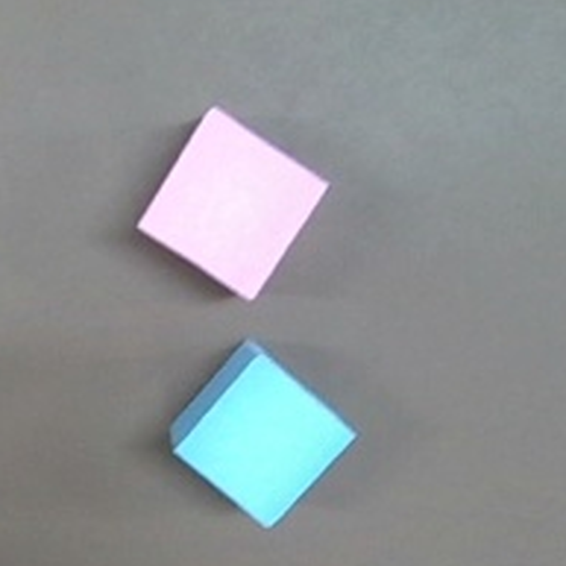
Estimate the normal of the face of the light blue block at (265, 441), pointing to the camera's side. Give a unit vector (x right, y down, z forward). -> x=0.10, y=0.09, z=-0.99
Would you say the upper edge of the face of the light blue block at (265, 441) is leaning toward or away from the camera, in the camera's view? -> Toward.
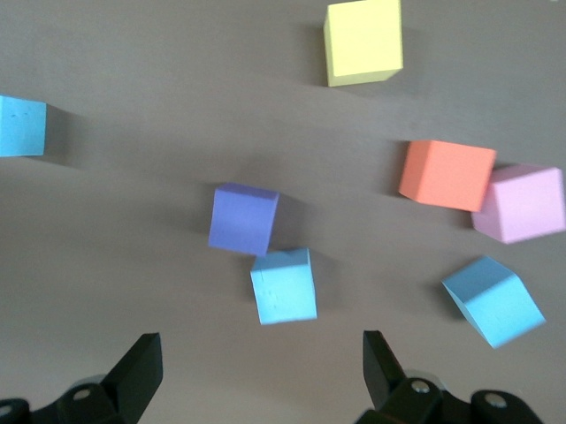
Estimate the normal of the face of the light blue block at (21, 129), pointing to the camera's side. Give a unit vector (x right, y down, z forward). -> x=0.98, y=0.17, z=-0.03
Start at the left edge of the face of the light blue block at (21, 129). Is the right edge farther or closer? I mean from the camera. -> Farther.
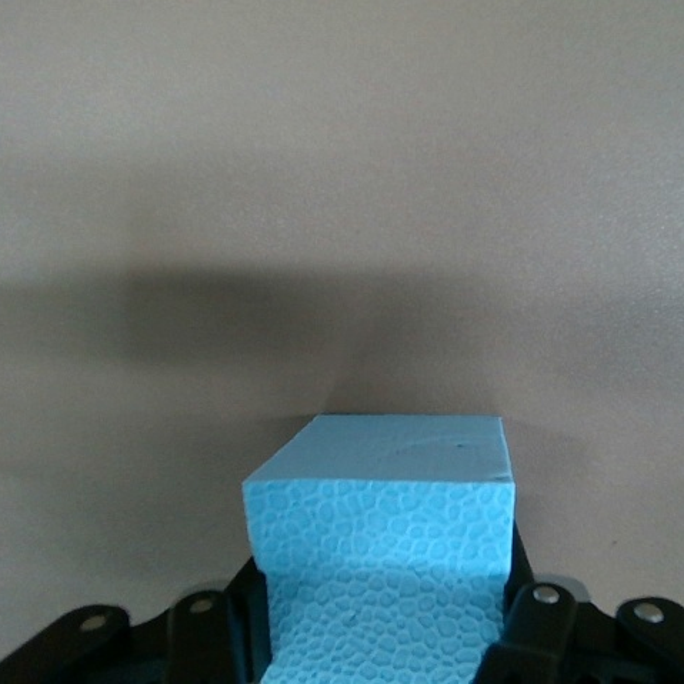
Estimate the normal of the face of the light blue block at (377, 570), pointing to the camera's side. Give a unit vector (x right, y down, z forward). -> x=-0.22, y=0.15, z=-0.96
